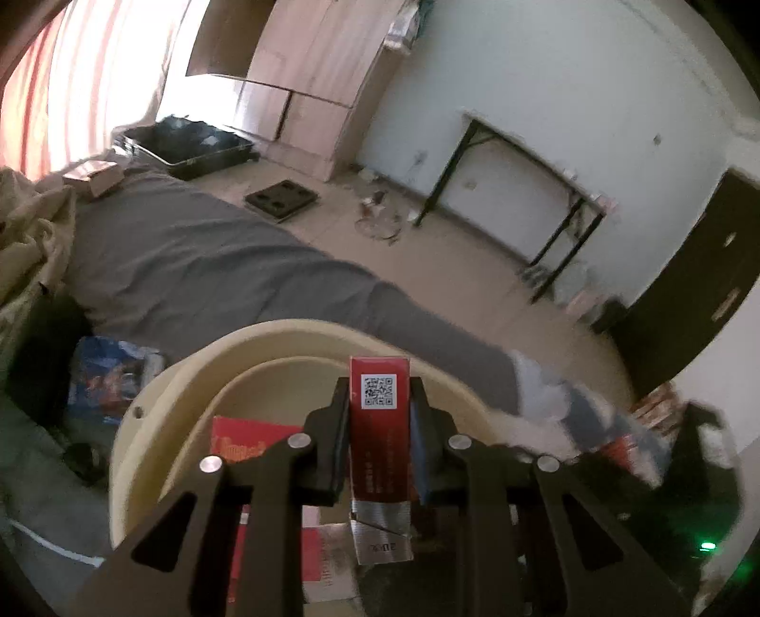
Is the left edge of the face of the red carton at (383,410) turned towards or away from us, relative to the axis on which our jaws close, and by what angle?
away from us by 1°

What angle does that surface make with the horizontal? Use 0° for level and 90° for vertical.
37°

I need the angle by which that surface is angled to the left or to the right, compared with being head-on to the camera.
to the right by 1°

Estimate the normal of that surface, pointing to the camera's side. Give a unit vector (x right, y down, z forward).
[0.01, -0.19, -0.98]

